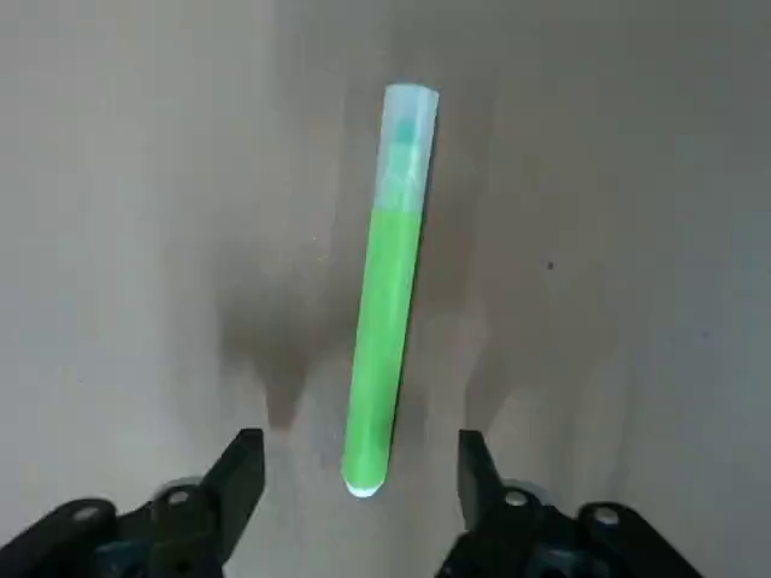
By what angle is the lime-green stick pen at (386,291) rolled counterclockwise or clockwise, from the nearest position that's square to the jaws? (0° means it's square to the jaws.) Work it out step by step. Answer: Ends: lower (361,497); upper (413,84)
Axis, upper to lower (right, down, forward): [-0.12, 0.97, 0.22]
Fingers: [0.02, -0.11, 0.99]
Result: CW by 7 degrees
